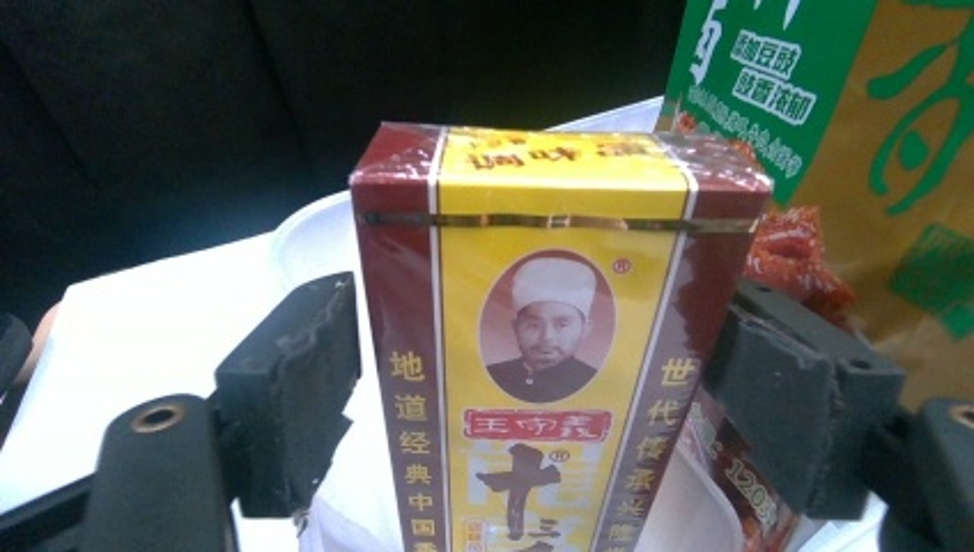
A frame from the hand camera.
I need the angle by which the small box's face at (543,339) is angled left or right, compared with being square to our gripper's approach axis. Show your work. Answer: Normal (right, down, forward): [0.01, 0.55, -0.84]
Fingers: [-0.01, -0.31, 0.95]
Result: 0°.
